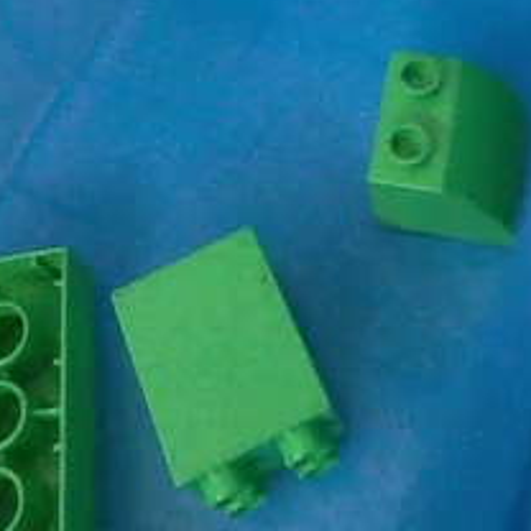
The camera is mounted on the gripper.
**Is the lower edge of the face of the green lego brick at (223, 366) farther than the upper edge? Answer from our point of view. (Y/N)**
N

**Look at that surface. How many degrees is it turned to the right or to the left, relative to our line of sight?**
to the left by 13 degrees

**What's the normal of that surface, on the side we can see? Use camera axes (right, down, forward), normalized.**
[-0.19, -0.23, -0.96]

